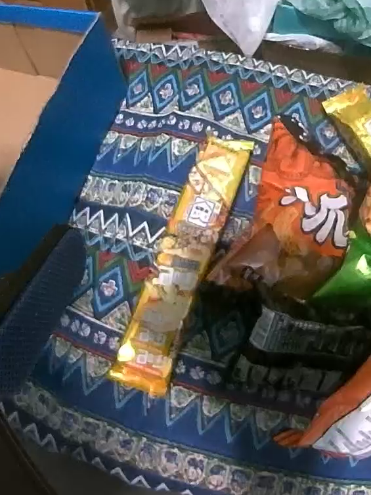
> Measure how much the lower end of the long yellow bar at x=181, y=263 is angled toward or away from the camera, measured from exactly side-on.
toward by 13°
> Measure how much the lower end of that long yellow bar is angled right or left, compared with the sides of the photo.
left by 20°
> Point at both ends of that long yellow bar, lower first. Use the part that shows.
x=135, y=390 and x=230, y=134
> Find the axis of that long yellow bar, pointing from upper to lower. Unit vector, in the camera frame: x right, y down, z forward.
x=-0.35, y=0.91, z=-0.23
